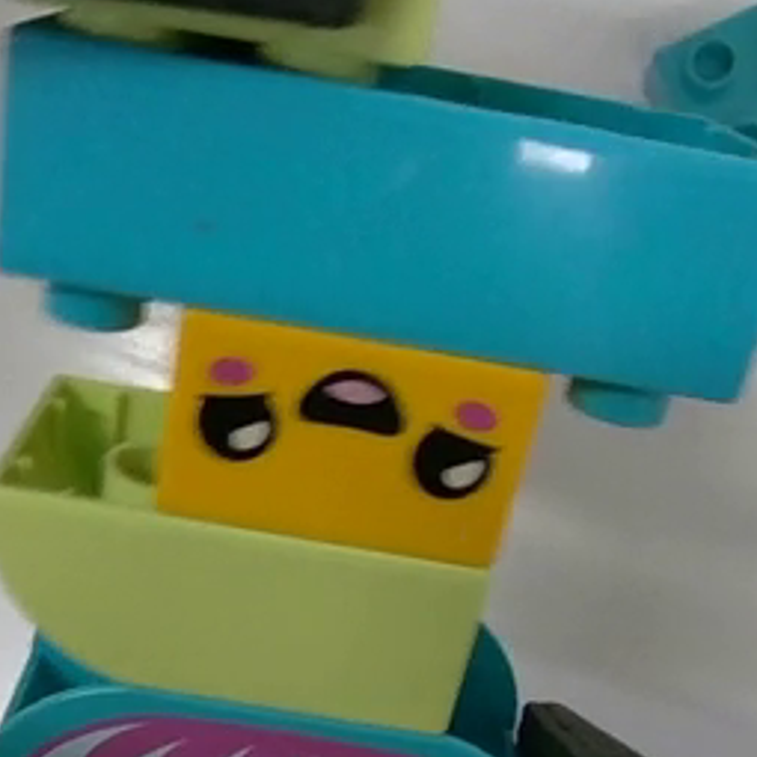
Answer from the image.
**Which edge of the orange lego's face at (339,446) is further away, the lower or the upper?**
the lower edge

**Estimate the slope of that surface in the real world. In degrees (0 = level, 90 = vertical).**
31 deg

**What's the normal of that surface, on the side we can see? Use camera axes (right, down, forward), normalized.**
x=-0.05, y=0.42, z=-0.90

